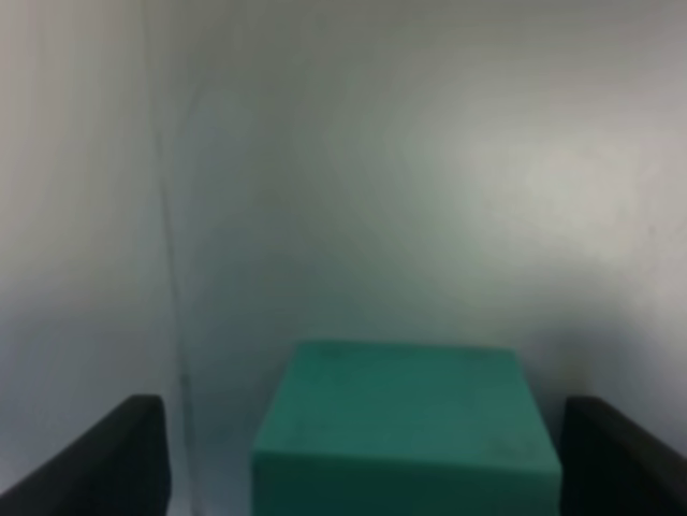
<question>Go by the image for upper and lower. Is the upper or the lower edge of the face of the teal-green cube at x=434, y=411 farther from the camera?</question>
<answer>Upper</answer>
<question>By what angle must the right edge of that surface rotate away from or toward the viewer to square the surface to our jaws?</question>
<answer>Turn it 1 degree toward the viewer</answer>
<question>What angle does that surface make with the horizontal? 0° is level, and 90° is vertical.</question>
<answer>82 degrees</answer>
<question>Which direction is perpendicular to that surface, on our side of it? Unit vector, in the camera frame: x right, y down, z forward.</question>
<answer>x=0.01, y=-0.93, z=-0.36</answer>
